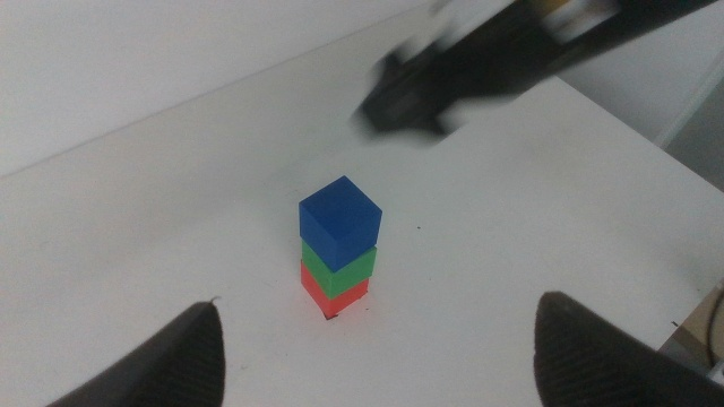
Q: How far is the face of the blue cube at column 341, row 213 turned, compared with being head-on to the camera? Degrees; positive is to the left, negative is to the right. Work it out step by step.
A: Normal (right, down, forward): [0.07, -0.51, -0.86]
Result: -3
